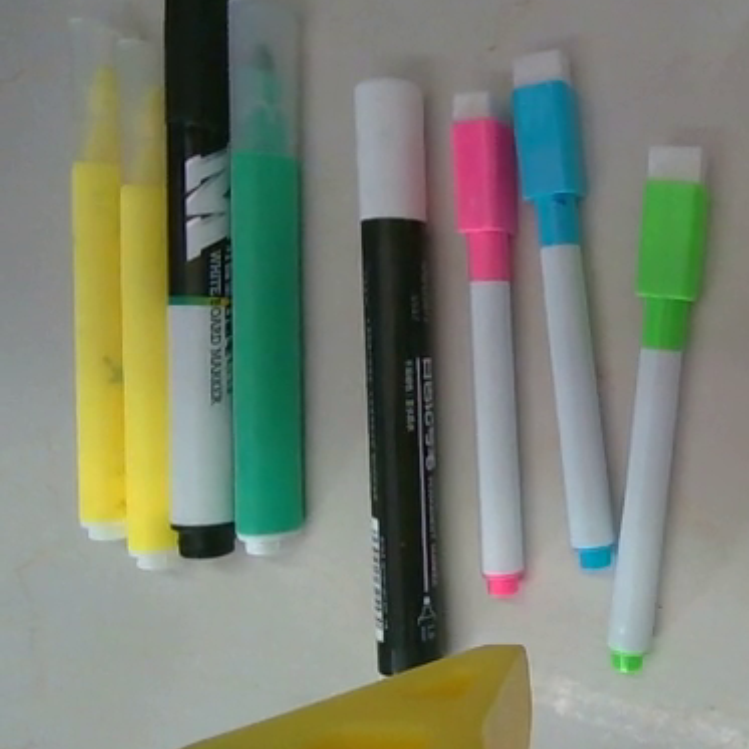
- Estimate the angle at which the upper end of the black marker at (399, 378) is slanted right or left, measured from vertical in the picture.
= left by 2°
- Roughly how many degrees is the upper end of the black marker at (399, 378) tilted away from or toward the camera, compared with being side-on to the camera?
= toward by 1°
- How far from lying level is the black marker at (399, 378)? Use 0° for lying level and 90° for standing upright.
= 1°
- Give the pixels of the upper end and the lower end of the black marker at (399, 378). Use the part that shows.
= (390, 78) and (410, 671)
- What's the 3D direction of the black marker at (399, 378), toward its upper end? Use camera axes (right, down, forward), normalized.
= [-0.03, -1.00, -0.01]
